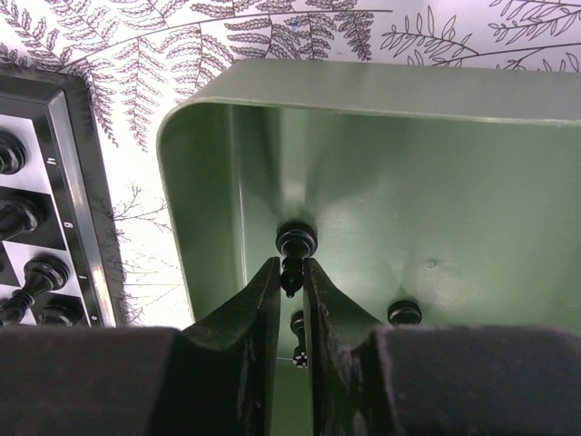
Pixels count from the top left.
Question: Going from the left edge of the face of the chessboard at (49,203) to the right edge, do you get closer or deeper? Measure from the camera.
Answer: Closer.

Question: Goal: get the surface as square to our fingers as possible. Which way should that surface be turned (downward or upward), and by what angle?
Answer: Turn it 16 degrees downward.

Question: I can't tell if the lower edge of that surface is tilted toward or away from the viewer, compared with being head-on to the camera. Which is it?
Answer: Away from the viewer.

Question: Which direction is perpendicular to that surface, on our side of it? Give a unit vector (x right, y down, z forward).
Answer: (-0.08, 0.55, -0.83)

